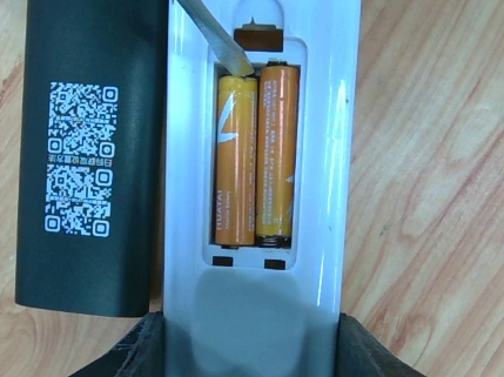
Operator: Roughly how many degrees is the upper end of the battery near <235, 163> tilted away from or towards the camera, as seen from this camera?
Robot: 4 degrees away
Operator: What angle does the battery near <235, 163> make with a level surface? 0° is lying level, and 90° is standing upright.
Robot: 0 degrees
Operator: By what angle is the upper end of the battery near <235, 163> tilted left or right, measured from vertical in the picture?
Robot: 1 degree right
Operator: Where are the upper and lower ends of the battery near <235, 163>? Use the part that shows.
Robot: <237, 75> and <233, 246>
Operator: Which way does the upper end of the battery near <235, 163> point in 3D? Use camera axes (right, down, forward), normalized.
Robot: (0.03, -1.00, 0.03)
